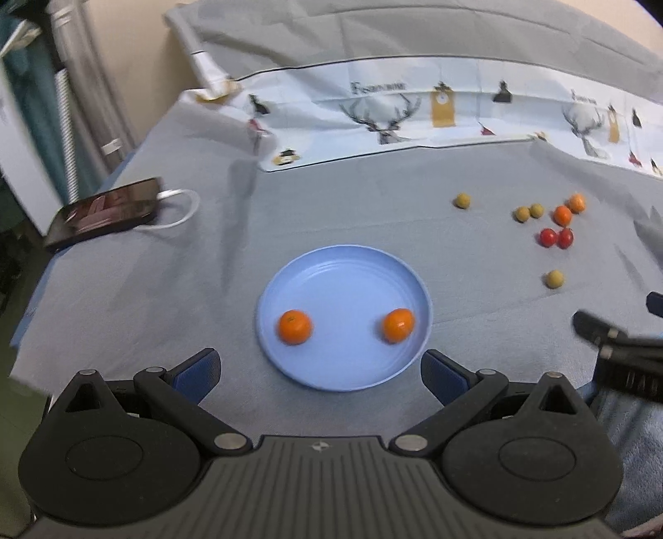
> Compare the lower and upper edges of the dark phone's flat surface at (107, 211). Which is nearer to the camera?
The lower edge
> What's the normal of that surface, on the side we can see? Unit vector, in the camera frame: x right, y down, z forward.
x=0.07, y=-0.64, z=-0.77
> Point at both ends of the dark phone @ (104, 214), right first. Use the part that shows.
(168, 194) and (42, 239)
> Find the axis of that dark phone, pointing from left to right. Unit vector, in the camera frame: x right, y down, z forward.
x=0.92, y=-0.25, z=0.30
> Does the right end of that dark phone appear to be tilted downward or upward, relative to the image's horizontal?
Upward
